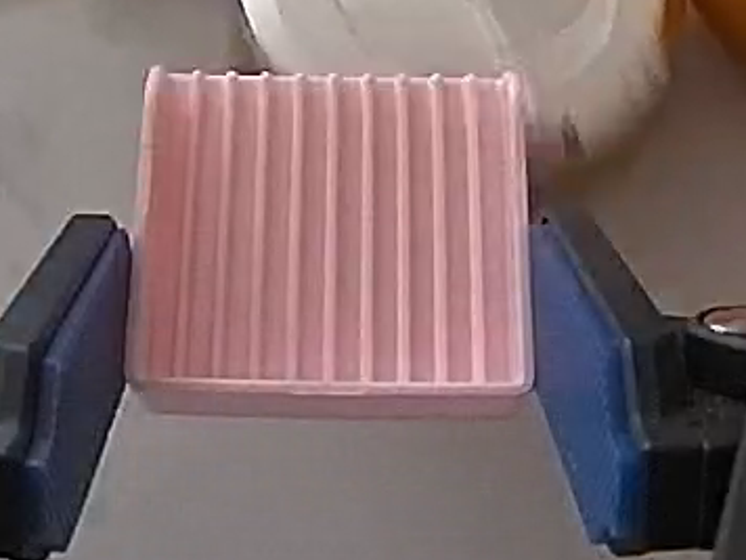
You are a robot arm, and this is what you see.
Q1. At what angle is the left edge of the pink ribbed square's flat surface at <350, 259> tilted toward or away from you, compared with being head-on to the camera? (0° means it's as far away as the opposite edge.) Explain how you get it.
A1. Normal (right, down, forward): x=0.02, y=-0.27, z=-0.96
Result: 0 deg

